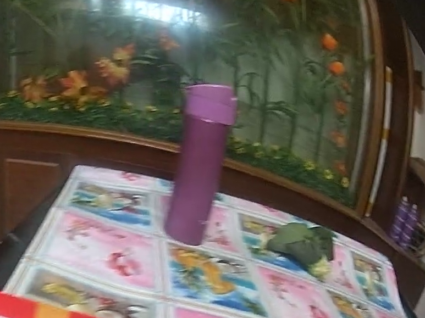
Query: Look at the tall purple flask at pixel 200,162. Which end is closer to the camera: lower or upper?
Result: upper
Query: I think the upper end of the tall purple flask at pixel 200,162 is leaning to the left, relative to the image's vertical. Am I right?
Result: nope
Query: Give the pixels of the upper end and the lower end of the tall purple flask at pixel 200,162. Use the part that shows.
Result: 214,81 and 178,241
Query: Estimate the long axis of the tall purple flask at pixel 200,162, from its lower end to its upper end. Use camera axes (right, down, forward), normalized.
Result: [0.28, -0.94, -0.17]
